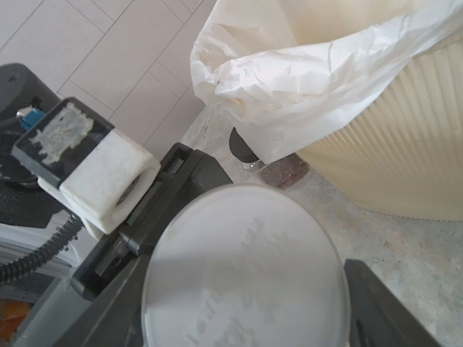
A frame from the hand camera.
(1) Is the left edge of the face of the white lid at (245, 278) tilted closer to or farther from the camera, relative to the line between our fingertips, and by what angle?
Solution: Closer by 2°.
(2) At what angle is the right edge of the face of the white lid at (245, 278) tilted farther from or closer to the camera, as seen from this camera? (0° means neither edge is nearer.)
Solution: Farther by 3°.
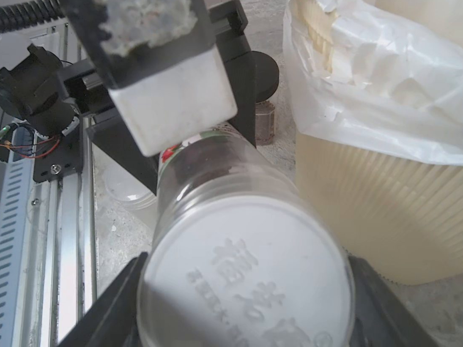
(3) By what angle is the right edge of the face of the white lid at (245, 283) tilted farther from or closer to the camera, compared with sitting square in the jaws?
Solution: Farther by 5°.
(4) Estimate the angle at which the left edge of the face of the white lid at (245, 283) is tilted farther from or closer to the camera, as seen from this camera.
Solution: Closer by 5°.
